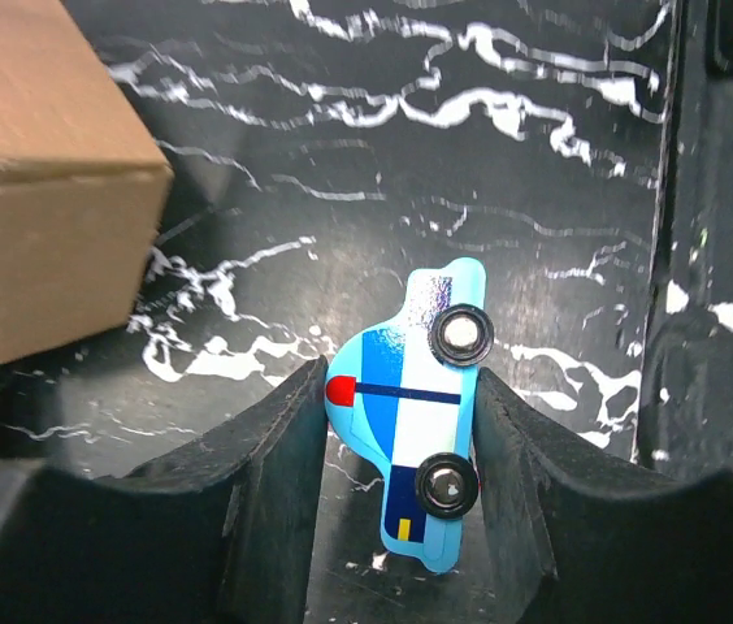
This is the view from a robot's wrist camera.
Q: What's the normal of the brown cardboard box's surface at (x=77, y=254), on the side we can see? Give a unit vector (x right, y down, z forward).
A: x=0.58, y=0.78, z=-0.24
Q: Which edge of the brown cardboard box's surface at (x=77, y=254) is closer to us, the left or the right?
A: the left edge
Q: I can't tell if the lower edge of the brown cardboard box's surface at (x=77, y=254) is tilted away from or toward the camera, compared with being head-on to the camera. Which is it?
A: away from the camera
